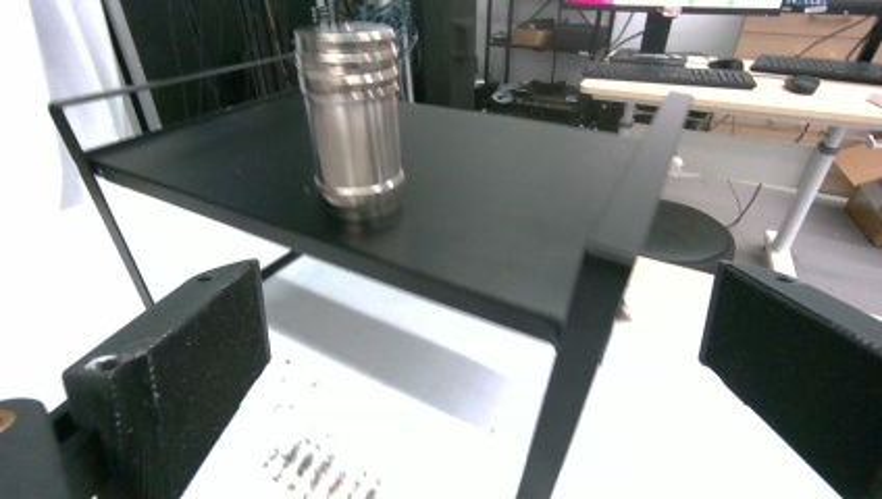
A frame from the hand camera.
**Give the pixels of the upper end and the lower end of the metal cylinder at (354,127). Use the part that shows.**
(340,23) and (366,220)

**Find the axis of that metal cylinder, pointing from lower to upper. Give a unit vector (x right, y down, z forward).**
x=-0.03, y=-0.84, z=-0.54

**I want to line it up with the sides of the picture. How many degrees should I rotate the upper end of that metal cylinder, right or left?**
turn it 8° right

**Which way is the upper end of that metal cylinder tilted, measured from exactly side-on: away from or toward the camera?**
toward the camera

